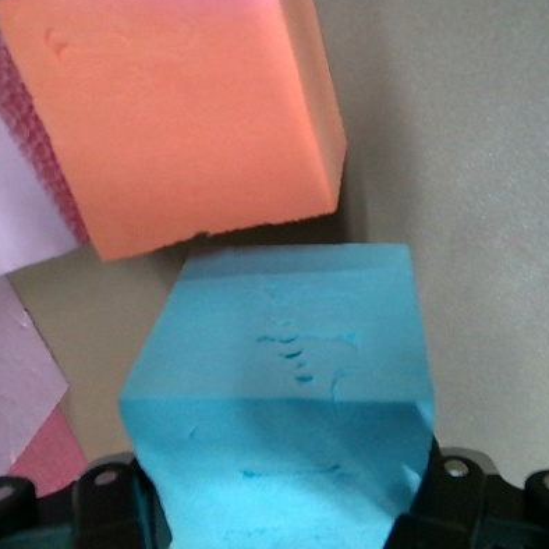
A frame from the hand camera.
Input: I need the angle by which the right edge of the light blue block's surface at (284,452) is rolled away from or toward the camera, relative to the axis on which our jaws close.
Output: 3 degrees toward
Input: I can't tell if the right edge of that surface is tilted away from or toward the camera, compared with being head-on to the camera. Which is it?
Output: Toward
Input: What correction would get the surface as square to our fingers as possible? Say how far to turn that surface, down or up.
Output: Turn it 17 degrees up
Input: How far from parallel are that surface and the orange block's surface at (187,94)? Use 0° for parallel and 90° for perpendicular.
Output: 1 degree
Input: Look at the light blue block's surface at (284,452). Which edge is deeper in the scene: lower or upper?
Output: Lower
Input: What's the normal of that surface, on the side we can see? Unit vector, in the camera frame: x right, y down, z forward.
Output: x=-0.13, y=0.49, z=-0.86
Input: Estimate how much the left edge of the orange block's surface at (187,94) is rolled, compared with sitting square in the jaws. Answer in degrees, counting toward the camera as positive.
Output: -3
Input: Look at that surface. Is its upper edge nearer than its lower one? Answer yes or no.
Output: Yes
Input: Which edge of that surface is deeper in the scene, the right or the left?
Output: Left
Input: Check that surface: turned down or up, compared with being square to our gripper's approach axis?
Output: Down
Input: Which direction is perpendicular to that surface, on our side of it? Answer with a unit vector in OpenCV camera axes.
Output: x=-0.14, y=0.48, z=-0.87
